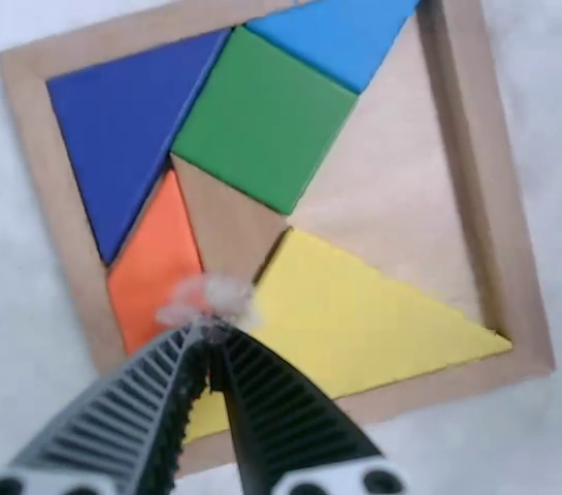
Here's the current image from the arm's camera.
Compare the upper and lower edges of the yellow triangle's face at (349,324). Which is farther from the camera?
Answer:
Lower.
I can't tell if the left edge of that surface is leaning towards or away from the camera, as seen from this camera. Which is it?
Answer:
Towards.
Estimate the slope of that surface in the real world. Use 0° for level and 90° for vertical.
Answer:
4°.
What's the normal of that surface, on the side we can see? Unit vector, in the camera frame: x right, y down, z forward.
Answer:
(0.12, 0.20, -0.97)
